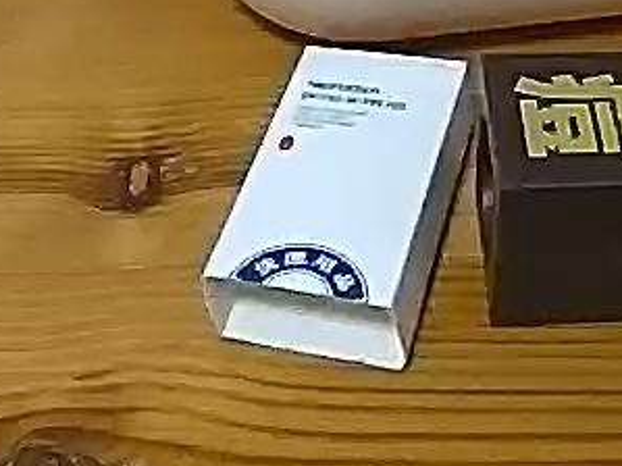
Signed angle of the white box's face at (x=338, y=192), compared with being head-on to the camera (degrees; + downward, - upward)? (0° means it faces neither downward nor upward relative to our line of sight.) -45
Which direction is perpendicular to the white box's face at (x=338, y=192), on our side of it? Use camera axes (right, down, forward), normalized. (-0.08, -0.68, -0.73)
